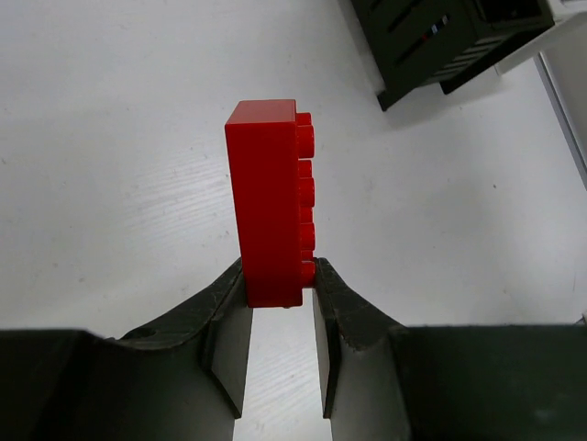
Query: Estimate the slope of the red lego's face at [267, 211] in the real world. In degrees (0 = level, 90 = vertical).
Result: 41 degrees
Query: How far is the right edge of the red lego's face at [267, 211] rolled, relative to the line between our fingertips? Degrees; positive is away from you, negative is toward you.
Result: 0
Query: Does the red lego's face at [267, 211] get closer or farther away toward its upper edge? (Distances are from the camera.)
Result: Closer
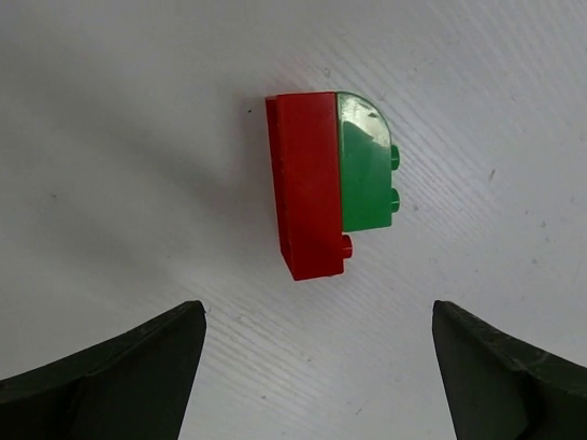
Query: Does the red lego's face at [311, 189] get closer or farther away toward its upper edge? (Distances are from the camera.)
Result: Closer
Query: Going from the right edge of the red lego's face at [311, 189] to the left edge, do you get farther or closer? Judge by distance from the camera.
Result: Closer
